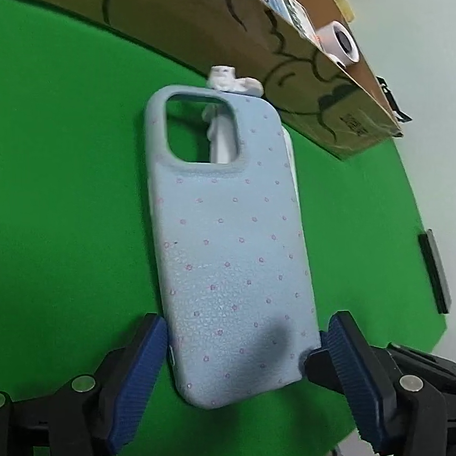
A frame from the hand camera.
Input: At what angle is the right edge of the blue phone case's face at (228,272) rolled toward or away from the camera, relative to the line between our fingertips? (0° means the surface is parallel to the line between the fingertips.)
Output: away from the camera by 31 degrees
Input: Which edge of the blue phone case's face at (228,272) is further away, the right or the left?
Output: the right edge
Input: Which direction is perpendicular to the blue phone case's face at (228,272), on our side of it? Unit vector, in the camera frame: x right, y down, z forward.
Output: x=0.48, y=-0.23, z=-0.85
